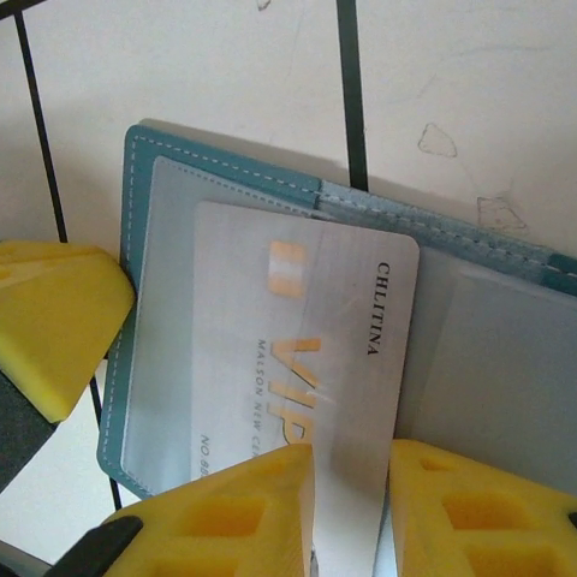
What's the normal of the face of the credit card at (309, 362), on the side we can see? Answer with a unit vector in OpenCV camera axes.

x=-0.57, y=0.15, z=-0.81

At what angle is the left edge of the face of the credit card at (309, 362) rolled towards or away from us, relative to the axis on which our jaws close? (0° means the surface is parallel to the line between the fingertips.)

28 degrees away from us

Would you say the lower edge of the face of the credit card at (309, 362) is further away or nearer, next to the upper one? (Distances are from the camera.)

further away

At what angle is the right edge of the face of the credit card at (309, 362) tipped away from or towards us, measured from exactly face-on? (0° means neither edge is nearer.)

33 degrees towards us

